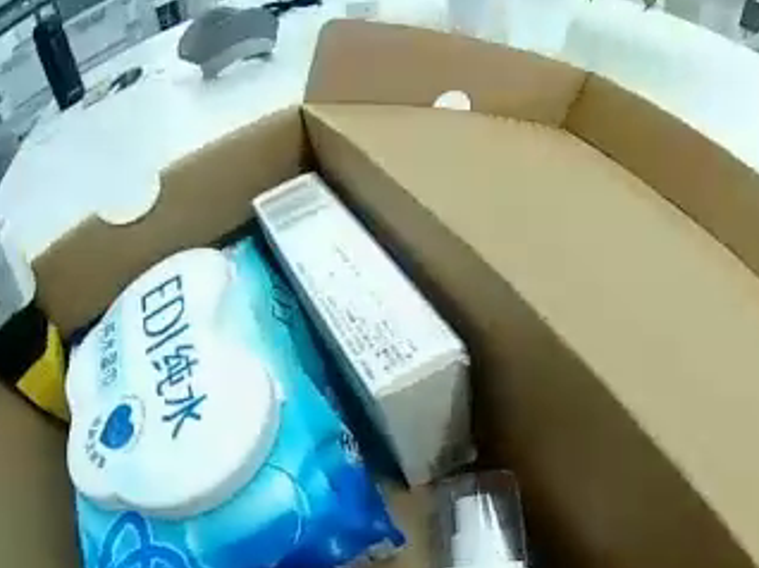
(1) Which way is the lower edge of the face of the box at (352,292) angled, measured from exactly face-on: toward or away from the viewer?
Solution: toward the viewer
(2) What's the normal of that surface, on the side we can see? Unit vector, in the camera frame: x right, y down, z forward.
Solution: (-0.20, -0.69, -0.69)
